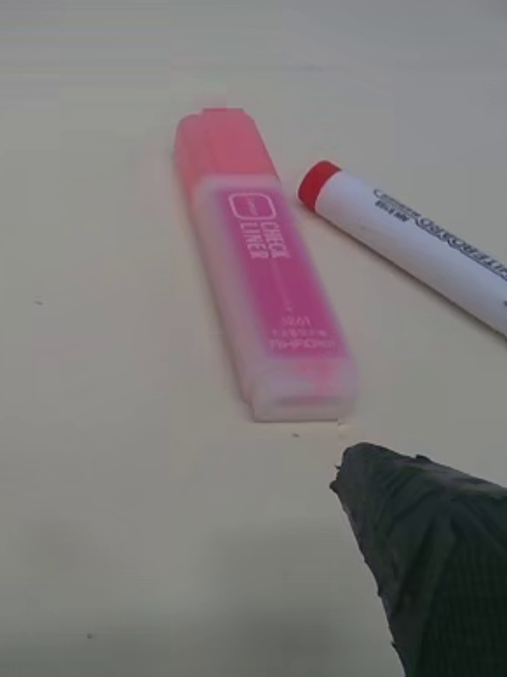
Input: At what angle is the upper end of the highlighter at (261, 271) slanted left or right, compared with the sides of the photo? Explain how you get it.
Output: Ends: upper (204, 108); lower (313, 428)
Result: left by 19 deg
